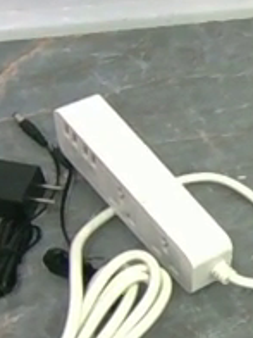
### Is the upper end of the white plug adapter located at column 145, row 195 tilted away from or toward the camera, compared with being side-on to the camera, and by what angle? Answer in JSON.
{"direction": "away", "degrees": 31}

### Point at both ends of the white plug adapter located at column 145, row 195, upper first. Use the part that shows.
column 67, row 104 and column 217, row 278

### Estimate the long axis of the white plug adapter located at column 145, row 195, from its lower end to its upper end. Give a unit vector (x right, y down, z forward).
(-0.51, -0.67, 0.54)

